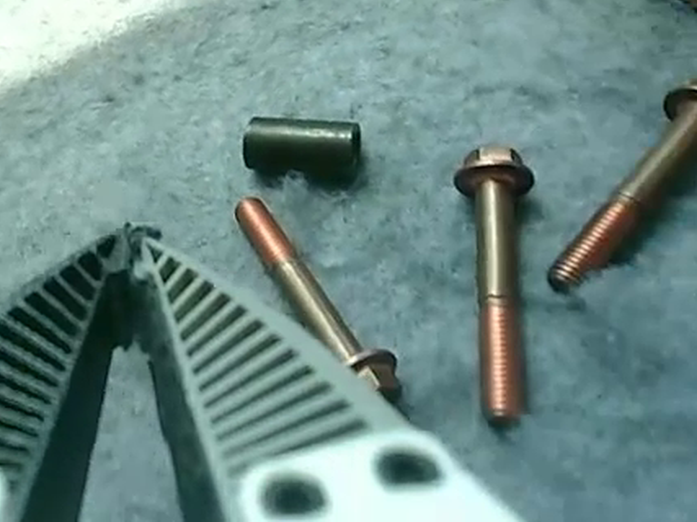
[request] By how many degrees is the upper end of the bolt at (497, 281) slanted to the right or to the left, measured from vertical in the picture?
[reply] 2 deg left.
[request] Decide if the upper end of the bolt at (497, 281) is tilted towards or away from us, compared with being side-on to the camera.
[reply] Away.
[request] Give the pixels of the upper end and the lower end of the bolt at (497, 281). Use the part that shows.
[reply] (493, 147) and (502, 425)
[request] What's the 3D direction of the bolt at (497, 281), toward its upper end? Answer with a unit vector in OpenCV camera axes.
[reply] (0.09, -0.91, 0.41)
